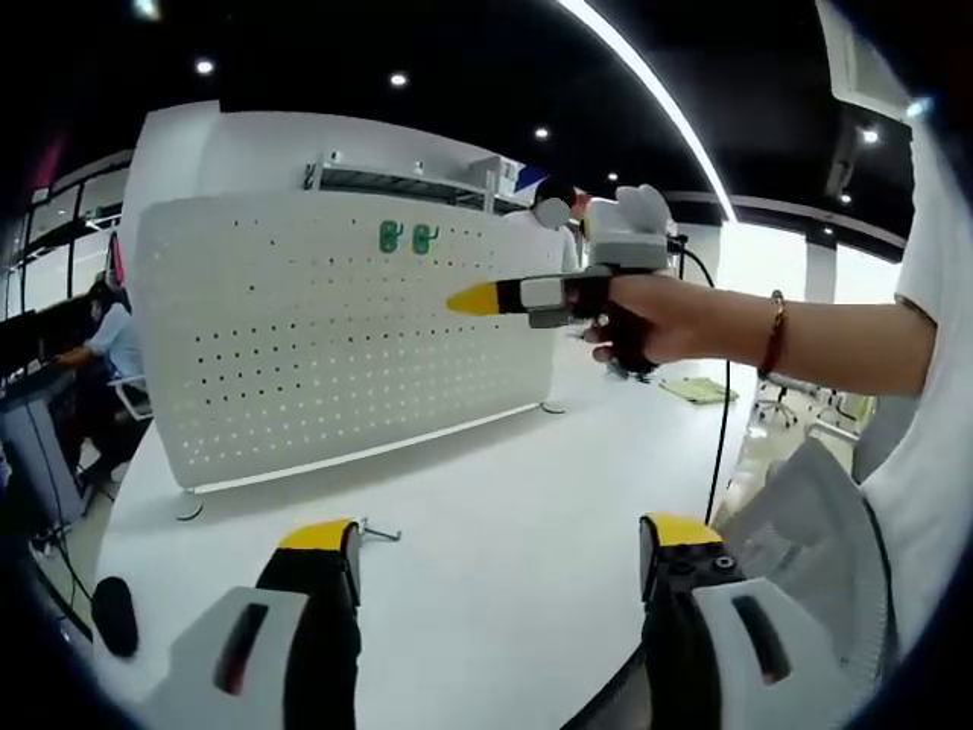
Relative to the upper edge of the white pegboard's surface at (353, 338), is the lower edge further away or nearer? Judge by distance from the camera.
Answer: further away
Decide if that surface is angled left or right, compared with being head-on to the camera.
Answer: right
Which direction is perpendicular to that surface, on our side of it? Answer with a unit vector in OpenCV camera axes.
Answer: [0.64, 0.25, -0.73]
